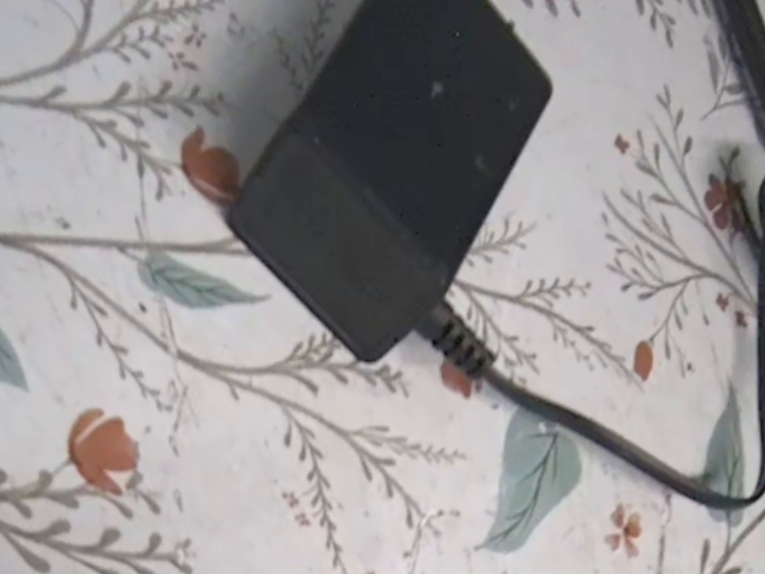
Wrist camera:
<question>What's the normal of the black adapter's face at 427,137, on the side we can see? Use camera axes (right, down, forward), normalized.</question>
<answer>[0.51, -0.48, -0.71]</answer>
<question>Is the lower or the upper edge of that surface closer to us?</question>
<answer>The lower edge.</answer>
